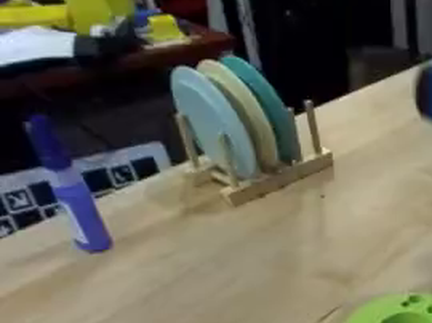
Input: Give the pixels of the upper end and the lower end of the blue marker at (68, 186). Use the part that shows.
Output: (33, 116) and (101, 251)
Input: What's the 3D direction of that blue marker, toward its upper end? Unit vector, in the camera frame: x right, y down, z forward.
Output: (-0.25, -0.92, -0.31)
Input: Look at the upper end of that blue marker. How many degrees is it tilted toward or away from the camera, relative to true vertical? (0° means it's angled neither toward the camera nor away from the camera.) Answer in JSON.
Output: {"direction": "away", "degrees": 5}
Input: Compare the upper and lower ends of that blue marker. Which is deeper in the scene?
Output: lower
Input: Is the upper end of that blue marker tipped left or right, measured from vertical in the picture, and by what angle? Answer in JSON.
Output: {"direction": "left", "degrees": 27}
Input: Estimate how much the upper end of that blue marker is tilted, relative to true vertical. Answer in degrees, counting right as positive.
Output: -2
